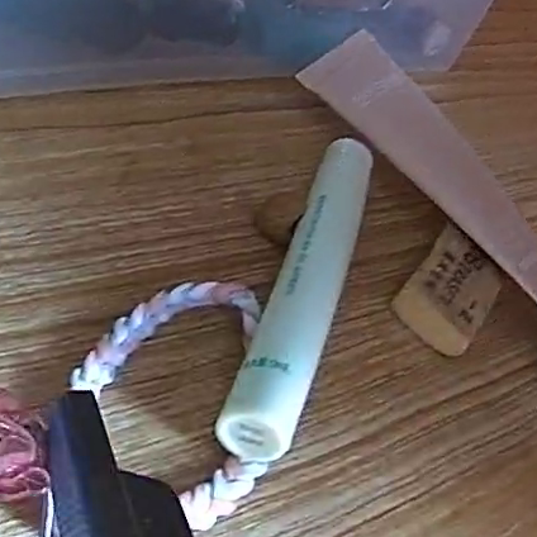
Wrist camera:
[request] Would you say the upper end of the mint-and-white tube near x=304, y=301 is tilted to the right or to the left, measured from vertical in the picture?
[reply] Right
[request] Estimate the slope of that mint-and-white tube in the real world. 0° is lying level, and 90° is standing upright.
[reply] 1°
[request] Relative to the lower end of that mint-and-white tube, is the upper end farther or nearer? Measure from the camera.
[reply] Farther
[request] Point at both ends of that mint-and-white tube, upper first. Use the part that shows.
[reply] x=355, y=140 and x=242, y=459
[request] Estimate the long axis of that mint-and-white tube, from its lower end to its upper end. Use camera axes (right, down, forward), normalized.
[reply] (0.27, -0.64, 0.72)
